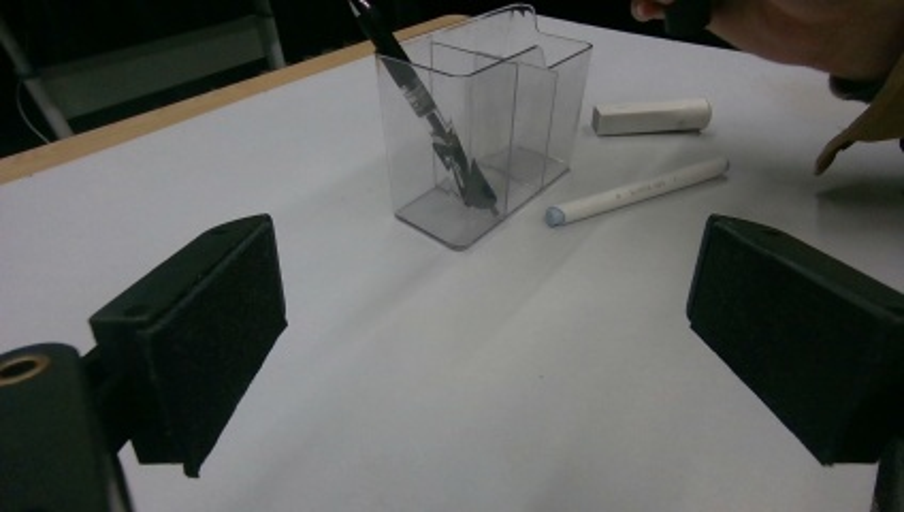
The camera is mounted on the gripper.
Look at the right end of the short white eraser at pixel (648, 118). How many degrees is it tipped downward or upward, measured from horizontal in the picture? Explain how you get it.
Ends: right (711, 114); left (591, 121)
Result: Upward by 3°.
